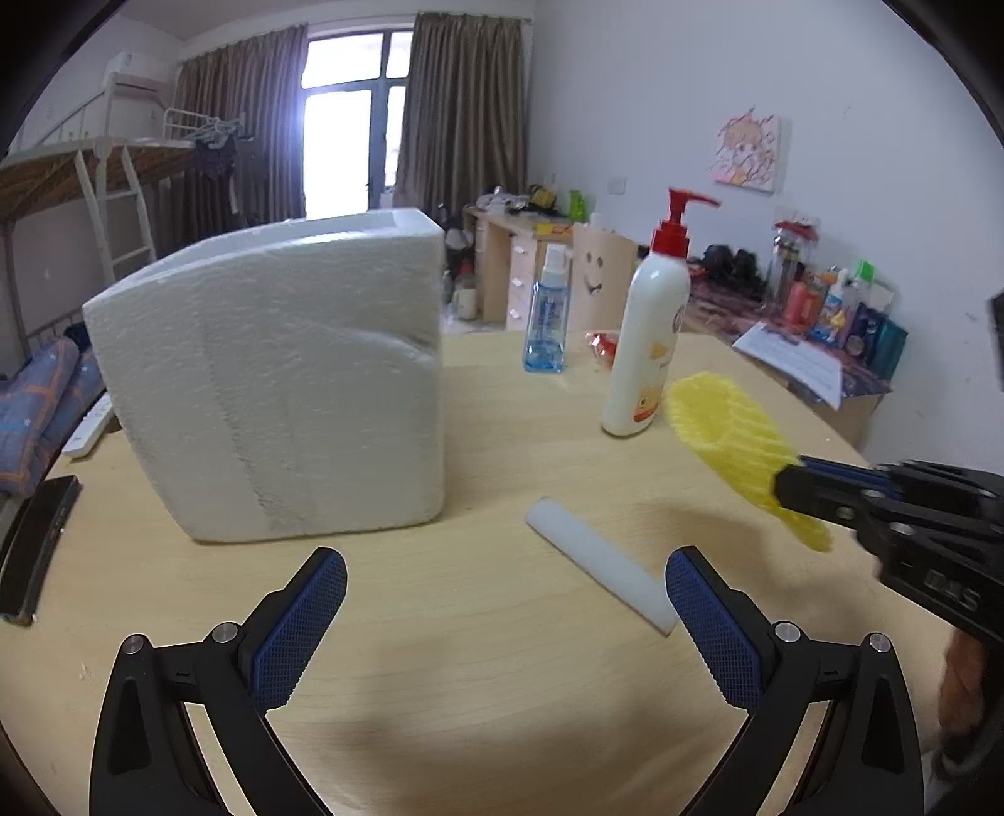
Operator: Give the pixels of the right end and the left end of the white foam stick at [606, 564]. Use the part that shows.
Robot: [679, 621] and [533, 505]
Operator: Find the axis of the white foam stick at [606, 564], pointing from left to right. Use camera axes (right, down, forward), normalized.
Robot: x=0.66, y=0.44, z=-0.61
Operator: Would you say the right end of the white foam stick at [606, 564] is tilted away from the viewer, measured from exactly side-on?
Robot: No.
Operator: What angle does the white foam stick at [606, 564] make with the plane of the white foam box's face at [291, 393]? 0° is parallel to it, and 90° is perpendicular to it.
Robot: 65°.
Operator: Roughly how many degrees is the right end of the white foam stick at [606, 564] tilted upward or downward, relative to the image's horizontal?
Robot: Down by 39°.
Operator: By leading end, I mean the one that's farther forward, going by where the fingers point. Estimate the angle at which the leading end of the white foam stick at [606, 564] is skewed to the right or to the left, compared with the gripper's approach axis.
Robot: Left by 44°.
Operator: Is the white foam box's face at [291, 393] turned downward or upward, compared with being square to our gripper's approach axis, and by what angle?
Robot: Down by 23°.
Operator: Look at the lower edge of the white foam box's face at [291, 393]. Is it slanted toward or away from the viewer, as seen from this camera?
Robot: Away.
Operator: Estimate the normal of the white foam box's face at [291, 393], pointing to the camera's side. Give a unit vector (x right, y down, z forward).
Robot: x=0.28, y=0.54, z=-0.79
